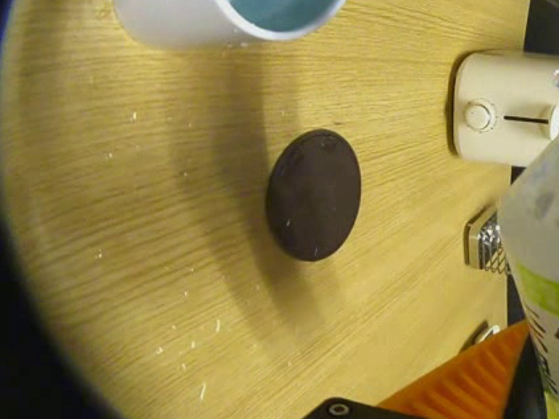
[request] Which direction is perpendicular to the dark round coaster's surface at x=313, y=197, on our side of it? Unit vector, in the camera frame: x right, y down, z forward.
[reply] x=0.59, y=0.11, z=-0.80
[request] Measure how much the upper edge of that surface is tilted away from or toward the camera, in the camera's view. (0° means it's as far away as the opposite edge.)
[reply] 7° toward
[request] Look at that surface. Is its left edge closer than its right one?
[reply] yes
